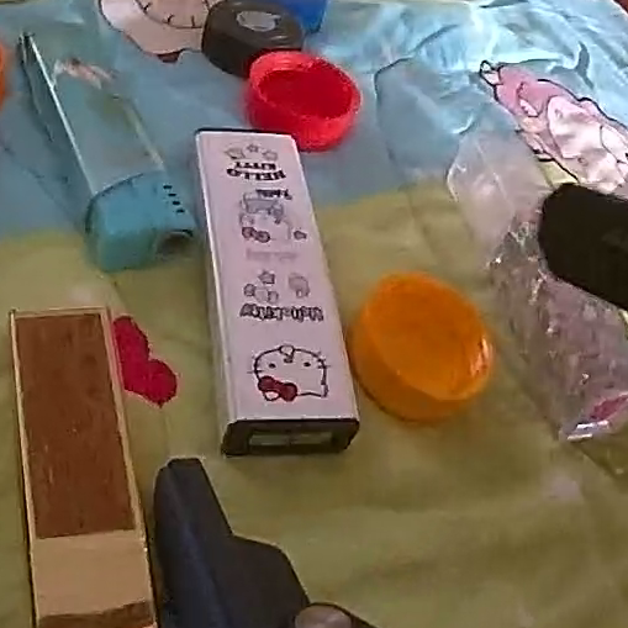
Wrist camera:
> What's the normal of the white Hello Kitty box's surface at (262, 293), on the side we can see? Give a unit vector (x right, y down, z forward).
x=0.28, y=-0.59, z=-0.76
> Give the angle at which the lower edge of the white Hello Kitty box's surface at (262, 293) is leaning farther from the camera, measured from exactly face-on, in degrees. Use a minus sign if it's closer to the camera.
-39
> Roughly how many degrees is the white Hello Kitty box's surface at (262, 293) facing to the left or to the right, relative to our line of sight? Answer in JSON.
{"direction": "right", "degrees": 16}
